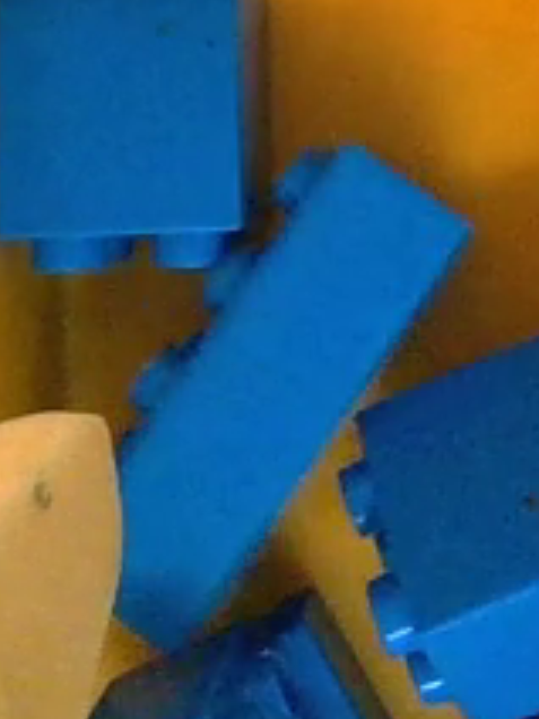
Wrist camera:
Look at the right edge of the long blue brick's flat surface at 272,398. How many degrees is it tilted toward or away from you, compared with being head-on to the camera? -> toward by 6°
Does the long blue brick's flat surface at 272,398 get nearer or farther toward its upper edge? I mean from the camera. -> nearer
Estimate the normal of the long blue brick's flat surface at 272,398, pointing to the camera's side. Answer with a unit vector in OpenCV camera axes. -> [-0.11, 0.14, -0.98]
